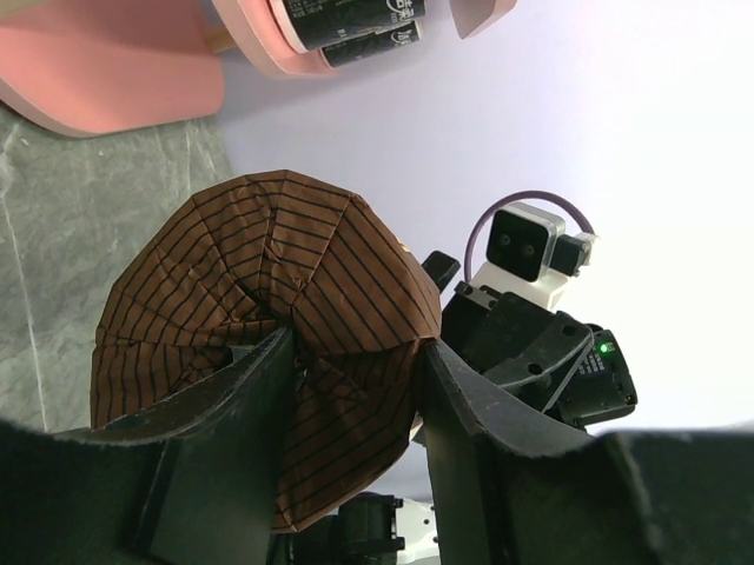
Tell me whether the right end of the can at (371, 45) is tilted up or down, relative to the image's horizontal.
up

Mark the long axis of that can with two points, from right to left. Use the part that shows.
(421, 30) and (323, 59)

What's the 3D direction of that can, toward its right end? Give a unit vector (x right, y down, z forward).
(0.97, -0.19, -0.17)

